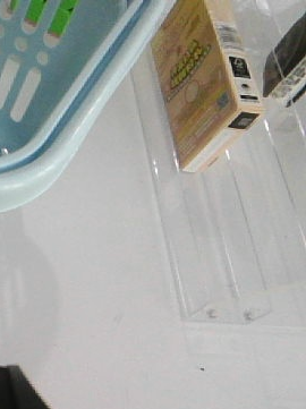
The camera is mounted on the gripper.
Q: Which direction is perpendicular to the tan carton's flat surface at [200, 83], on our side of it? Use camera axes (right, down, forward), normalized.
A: (-0.86, -0.10, -0.50)
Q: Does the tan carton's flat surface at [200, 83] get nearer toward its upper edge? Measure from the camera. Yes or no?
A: No
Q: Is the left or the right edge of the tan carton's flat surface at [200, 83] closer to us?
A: Right
